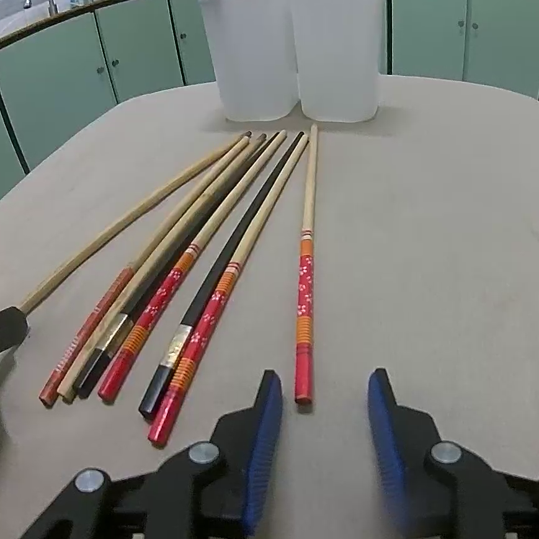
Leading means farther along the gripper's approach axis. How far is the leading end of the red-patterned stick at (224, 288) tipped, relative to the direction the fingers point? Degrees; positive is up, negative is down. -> 31
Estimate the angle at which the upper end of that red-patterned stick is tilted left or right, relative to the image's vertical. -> Right by 26 degrees
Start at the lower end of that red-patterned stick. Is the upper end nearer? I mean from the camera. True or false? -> False
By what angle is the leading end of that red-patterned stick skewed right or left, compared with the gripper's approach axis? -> Right by 12 degrees
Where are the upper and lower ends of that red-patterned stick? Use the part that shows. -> (307, 137) and (154, 444)
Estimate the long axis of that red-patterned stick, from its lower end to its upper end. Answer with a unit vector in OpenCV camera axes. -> (0.28, -0.67, 0.69)
